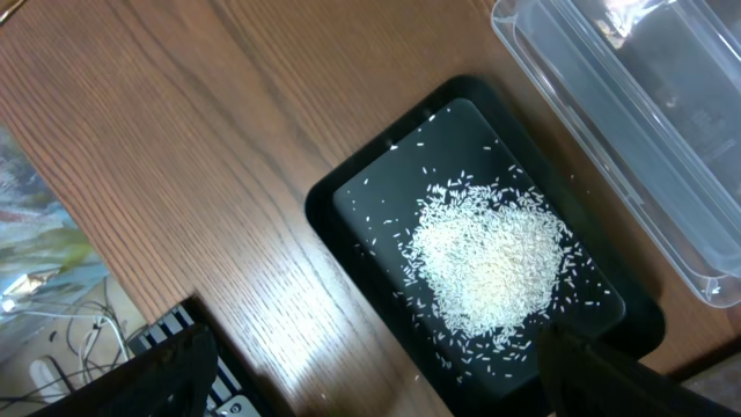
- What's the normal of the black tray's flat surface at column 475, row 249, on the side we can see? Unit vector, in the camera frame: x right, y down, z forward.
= (-0.12, 0.05, -0.99)
